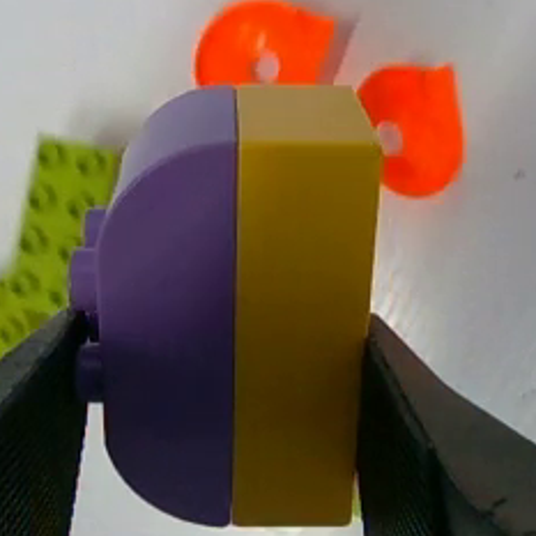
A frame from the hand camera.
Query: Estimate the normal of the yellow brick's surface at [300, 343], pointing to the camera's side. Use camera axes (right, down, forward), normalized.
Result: x=0.00, y=0.40, z=-0.92
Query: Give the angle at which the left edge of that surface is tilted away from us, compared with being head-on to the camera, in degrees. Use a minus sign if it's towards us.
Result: -2
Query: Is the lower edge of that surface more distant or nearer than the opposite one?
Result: More distant.
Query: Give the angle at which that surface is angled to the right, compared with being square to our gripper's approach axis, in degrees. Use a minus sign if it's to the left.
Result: 0
